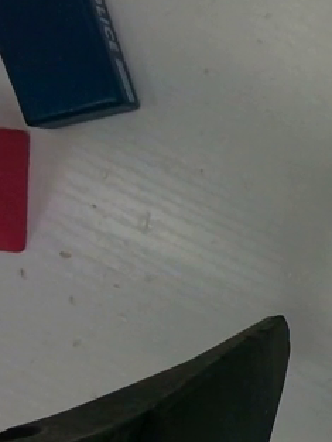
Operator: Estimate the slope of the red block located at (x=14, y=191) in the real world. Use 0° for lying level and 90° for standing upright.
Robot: 2°.
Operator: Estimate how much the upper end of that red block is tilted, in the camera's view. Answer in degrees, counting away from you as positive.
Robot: -8
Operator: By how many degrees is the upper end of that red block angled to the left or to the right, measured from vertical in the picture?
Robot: 1° right.
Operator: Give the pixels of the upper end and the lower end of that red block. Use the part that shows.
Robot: (x=14, y=130) and (x=13, y=252)
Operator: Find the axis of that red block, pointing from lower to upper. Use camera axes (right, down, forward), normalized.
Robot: x=0.06, y=-0.99, z=-0.16
